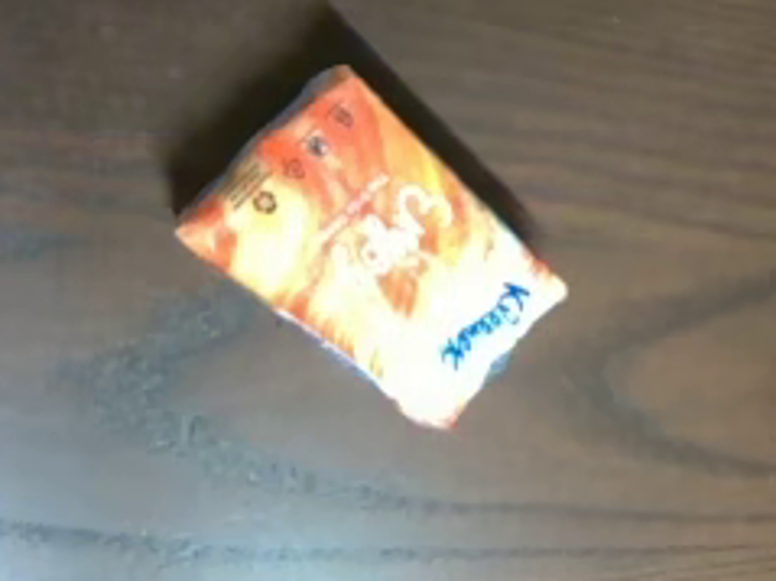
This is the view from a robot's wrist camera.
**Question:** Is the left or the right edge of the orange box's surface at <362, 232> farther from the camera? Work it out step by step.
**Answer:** Normal (right, down, forward): x=0.19, y=0.07, z=-0.98
Result: The right edge

